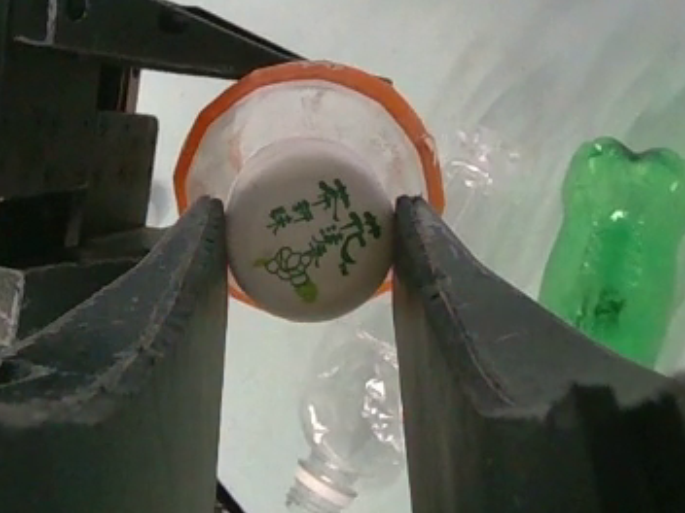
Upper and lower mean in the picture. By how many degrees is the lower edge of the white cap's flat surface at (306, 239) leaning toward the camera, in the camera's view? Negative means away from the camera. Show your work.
Normal (right, down, forward): x=0.14, y=0.35, z=-0.93
Result: -20
